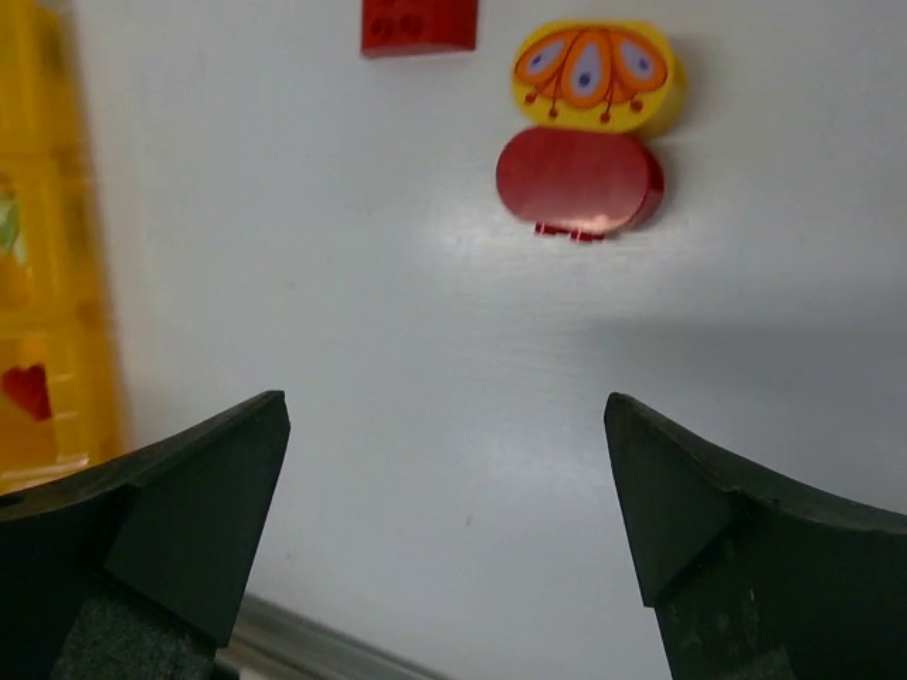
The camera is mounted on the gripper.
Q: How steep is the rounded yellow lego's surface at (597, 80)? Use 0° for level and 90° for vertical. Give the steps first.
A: Normal (right, down, forward): (-0.51, 0.17, -0.85)
Up: (-0.50, 0.18, -0.85)
Result: 1 deg
